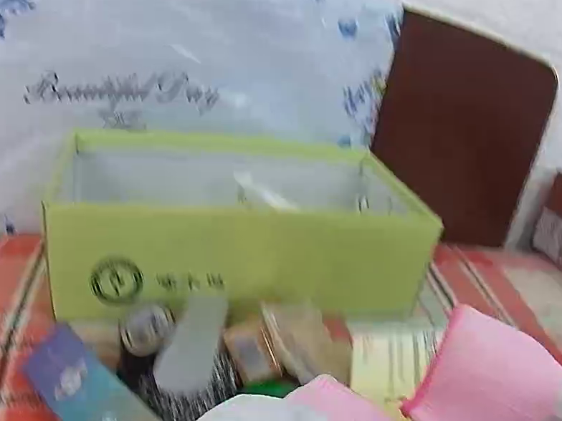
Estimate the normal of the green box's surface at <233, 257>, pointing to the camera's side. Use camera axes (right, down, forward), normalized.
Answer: (0.22, 0.44, -0.87)
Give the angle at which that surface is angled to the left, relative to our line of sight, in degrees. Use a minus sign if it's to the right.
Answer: -10
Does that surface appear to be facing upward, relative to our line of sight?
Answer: No
